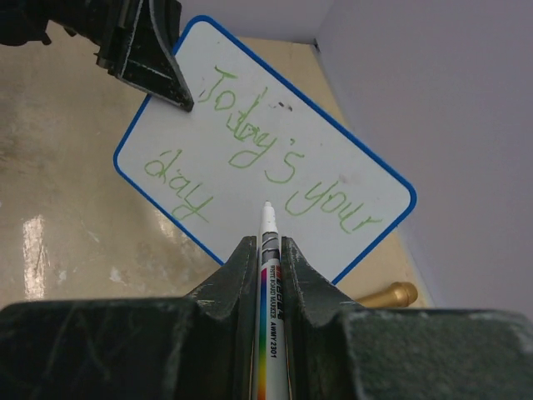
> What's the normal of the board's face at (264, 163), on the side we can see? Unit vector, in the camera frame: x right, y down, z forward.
x=-0.27, y=0.17, z=-0.95
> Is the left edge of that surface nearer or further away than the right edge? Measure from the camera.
further away
